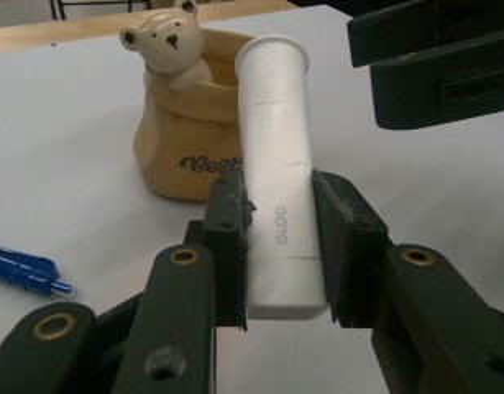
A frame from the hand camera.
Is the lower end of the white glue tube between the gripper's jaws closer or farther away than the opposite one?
Closer

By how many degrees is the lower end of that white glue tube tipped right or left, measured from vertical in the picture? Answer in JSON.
{"direction": "right", "degrees": 5}

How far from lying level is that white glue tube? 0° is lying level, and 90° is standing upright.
16°

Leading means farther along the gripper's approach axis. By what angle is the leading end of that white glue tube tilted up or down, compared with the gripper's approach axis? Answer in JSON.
{"direction": "up", "degrees": 44}

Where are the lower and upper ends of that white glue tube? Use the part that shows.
(x=290, y=320) and (x=264, y=36)

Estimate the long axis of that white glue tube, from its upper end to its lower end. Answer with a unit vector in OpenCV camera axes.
(0.04, 0.88, -0.47)

